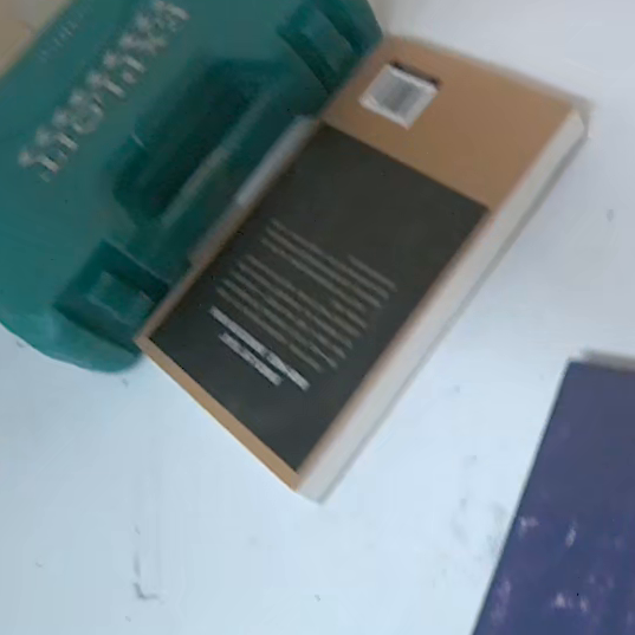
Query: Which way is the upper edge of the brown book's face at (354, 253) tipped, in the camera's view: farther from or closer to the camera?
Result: Farther from the camera
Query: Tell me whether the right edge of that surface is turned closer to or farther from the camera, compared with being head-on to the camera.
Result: Closer to the camera
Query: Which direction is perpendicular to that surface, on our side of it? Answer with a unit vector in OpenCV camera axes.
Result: (-0.55, -0.49, -0.68)
